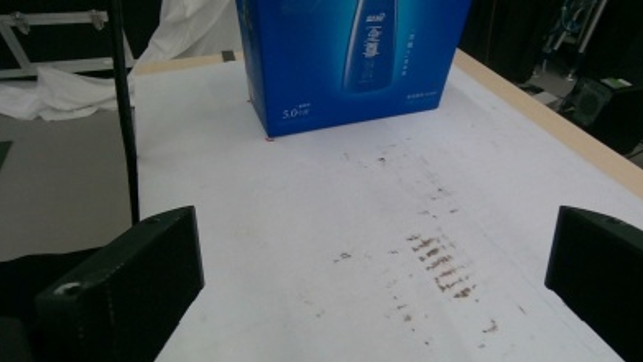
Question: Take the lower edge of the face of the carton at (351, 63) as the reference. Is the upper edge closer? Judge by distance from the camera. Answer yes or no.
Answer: Yes.

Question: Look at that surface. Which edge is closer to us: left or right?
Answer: Left.

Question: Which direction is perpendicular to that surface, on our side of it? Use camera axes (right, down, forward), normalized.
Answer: (0.32, 0.63, -0.70)

